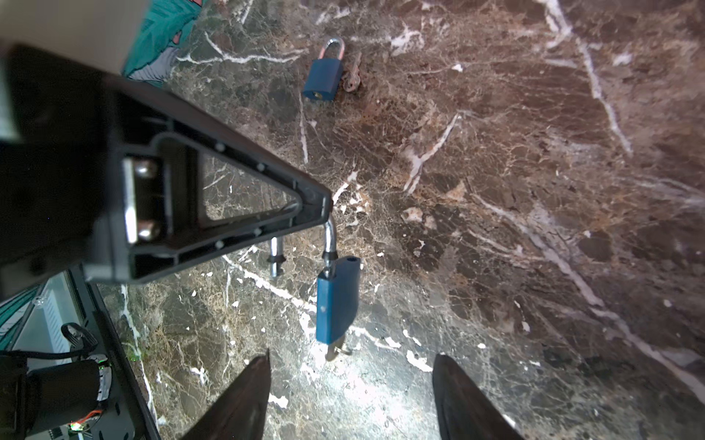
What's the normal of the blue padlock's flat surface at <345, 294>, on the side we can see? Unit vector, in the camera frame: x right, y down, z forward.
x=0.89, y=0.06, z=-0.46
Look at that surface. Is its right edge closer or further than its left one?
further
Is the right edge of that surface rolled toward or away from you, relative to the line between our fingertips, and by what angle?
away by 61 deg
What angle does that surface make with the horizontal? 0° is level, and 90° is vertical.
88 deg
